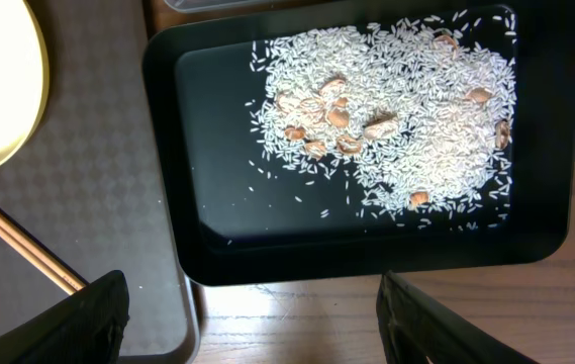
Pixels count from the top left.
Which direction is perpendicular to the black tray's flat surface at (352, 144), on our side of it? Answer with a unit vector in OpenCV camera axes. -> x=0.02, y=0.23, z=-0.97
